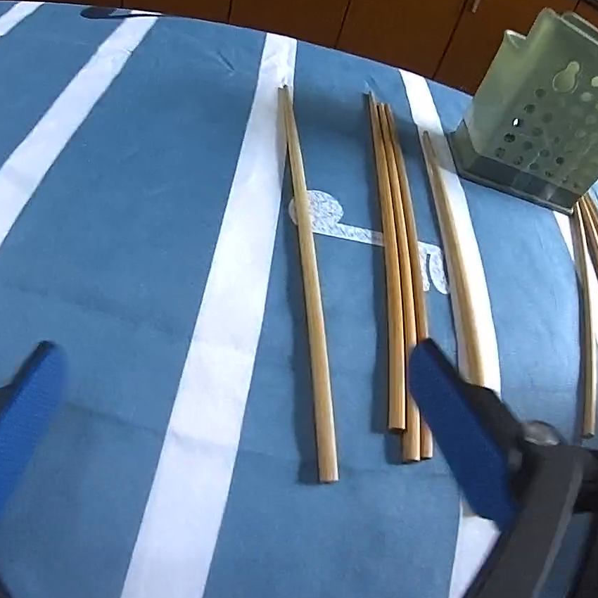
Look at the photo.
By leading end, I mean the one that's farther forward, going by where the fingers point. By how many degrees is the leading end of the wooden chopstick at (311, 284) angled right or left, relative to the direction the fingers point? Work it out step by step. Ends: upper (284, 85); lower (328, 482)
Axis, lower to upper (right, down, forward): (-0.08, -0.86, 0.51)
Fingers: (-0.14, -0.42, 0.90)
Result: 0°
